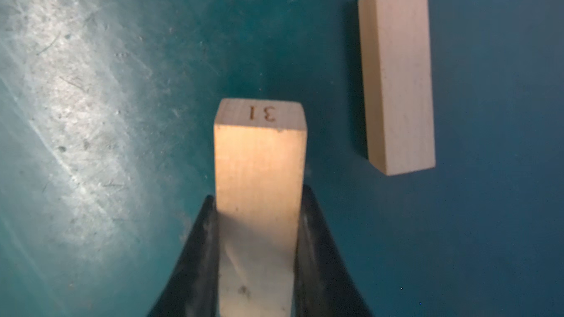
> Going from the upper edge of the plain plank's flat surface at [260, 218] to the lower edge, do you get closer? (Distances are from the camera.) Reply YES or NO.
NO
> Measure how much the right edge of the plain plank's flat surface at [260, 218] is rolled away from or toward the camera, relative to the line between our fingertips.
5° toward.
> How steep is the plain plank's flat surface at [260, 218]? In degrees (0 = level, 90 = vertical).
18°.
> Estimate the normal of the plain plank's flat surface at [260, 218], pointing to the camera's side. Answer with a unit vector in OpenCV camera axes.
x=0.04, y=0.59, z=-0.80
